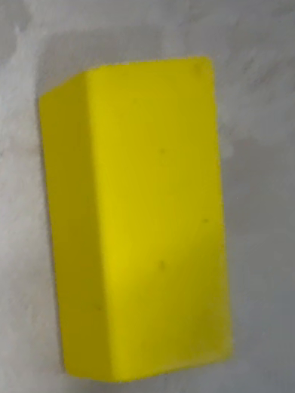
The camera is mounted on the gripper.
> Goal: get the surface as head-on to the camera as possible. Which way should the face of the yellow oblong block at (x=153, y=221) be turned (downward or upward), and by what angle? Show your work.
Normal (right, down, forward): (0.71, -0.14, -0.69)
Result: Turn it downward by 9 degrees.
